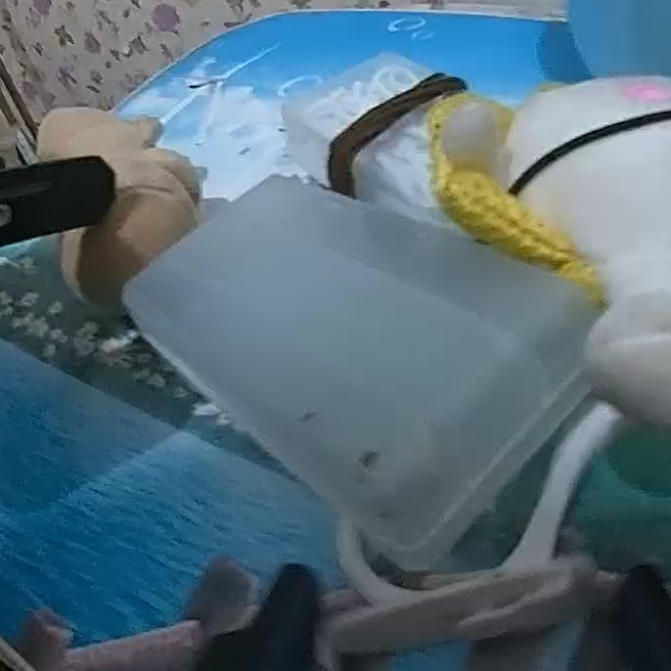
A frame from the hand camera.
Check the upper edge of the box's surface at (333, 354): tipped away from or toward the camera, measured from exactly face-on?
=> away
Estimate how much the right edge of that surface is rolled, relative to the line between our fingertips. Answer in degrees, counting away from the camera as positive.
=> -10
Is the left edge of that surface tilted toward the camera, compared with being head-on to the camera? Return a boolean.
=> false
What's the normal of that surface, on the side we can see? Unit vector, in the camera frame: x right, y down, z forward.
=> (-0.33, -0.61, -0.72)
